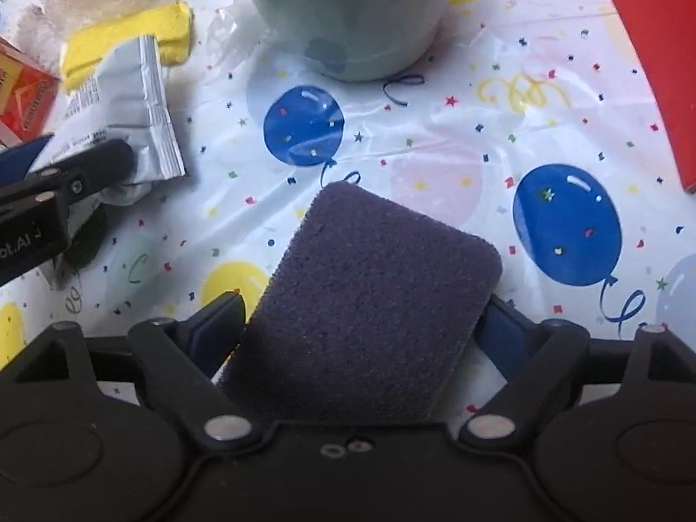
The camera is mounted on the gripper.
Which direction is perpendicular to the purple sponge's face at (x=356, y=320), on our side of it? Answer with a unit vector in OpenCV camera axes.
(-0.11, -0.17, -0.98)

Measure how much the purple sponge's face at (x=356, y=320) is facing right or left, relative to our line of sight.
6° left

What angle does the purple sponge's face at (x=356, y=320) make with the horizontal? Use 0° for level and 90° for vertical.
7°

